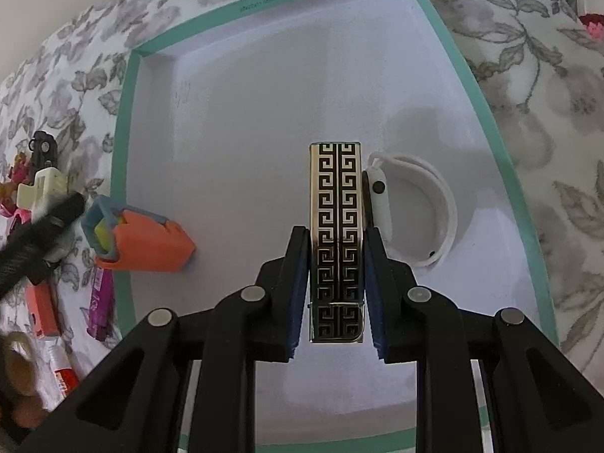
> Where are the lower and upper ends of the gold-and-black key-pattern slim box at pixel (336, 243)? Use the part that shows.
(336, 343) and (335, 141)
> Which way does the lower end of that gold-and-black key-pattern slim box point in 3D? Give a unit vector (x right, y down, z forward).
(-0.01, 1.00, -0.03)
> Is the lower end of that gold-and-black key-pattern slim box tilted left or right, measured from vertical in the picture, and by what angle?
0°
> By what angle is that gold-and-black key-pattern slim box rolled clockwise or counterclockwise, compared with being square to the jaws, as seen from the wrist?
0°
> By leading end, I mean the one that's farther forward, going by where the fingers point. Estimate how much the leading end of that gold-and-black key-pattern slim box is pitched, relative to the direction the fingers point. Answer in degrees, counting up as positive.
60
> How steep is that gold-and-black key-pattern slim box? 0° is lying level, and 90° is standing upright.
6°
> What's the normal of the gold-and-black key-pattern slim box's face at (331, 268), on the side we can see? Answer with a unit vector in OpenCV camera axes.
(-0.13, -0.03, -0.99)
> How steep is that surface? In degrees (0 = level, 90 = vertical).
9°
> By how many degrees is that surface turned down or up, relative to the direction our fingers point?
30° up
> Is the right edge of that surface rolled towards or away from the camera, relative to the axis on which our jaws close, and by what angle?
2° towards the camera
